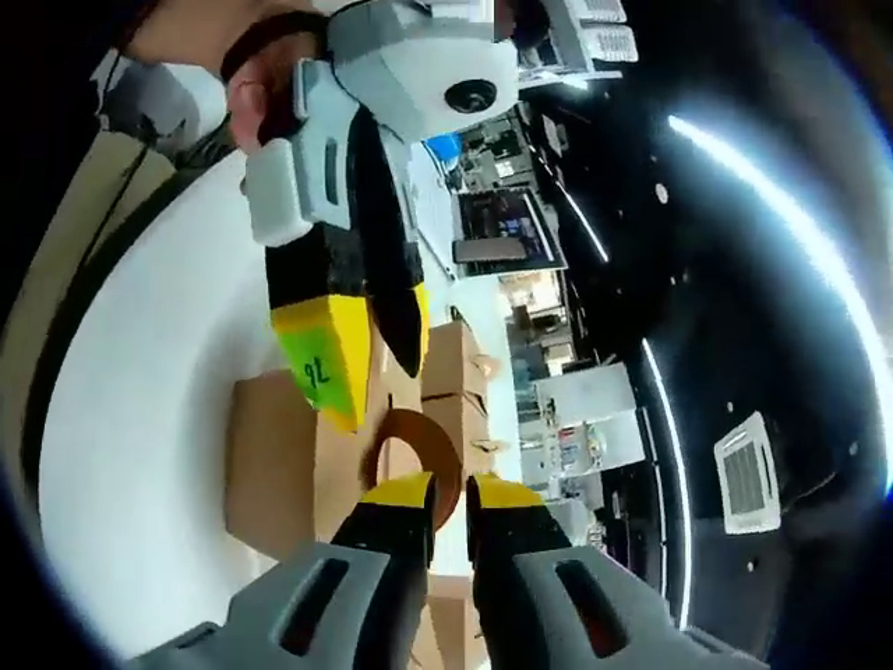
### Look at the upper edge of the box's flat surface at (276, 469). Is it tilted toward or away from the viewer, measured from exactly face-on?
Away.

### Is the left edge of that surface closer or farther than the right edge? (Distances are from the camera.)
Farther.

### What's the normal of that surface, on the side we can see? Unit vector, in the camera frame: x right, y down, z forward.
(-0.39, -0.44, -0.81)

